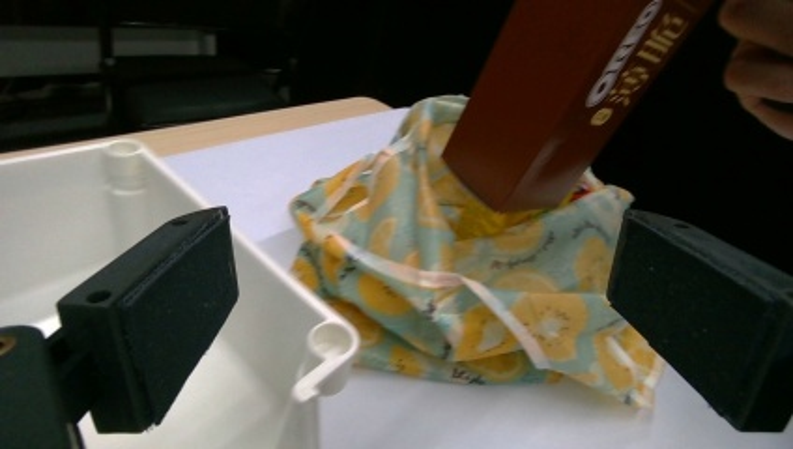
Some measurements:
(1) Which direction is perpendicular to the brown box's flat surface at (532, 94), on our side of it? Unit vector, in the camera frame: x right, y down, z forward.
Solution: (-0.77, 0.19, -0.61)
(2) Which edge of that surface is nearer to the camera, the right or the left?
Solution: right
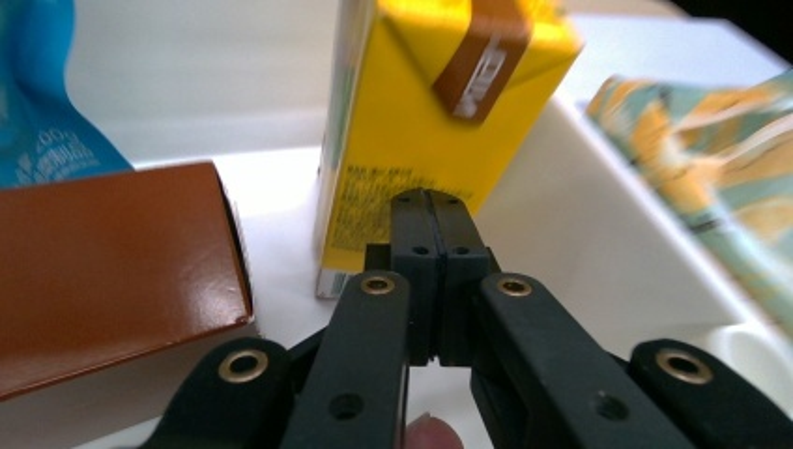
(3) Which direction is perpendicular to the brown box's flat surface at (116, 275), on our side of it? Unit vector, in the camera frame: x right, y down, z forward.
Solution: (0.22, -0.53, -0.82)
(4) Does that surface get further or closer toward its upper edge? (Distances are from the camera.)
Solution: further
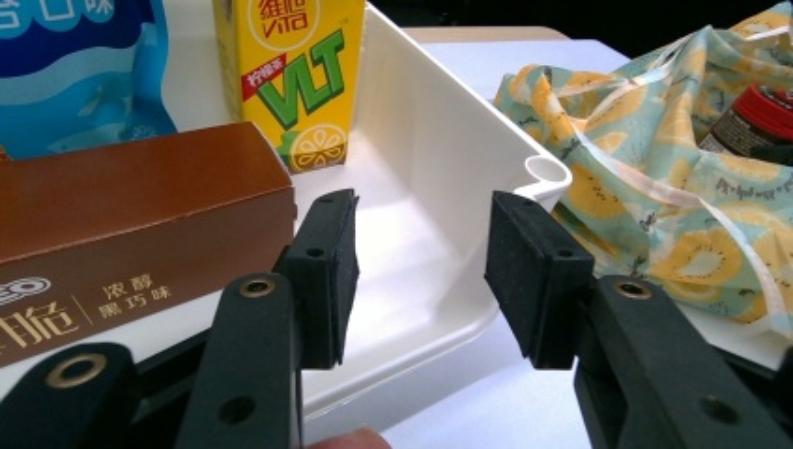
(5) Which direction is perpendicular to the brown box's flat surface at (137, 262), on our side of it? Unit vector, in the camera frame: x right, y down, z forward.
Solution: (0.54, 0.66, -0.53)
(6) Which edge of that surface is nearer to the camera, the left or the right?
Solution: left
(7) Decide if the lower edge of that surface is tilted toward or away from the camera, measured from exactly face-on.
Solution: away
